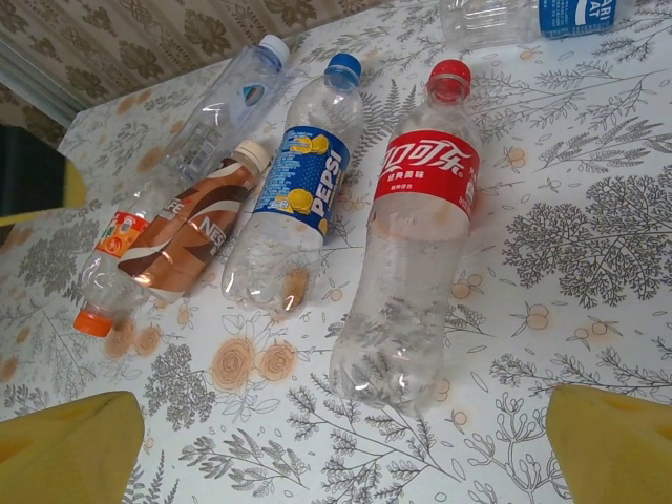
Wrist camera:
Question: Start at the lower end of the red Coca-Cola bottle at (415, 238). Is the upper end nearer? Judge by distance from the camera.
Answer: no

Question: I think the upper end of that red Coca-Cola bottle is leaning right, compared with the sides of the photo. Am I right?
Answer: yes

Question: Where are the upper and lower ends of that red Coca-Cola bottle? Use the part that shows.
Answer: (455, 60) and (377, 406)

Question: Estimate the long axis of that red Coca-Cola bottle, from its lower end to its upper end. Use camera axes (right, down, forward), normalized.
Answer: [0.26, -0.94, 0.24]

